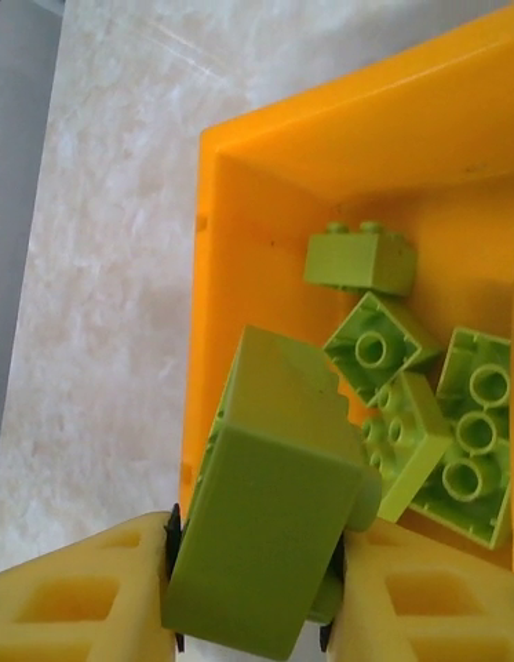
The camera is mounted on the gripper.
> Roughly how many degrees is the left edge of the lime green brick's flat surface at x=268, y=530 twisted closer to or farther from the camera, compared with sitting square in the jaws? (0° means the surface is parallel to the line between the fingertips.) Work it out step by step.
Normal (right, down, forward): (-0.01, 0.18, -0.98)
Line between the fingertips: (1.00, 0.00, 0.02)
Result: 2° farther from the camera
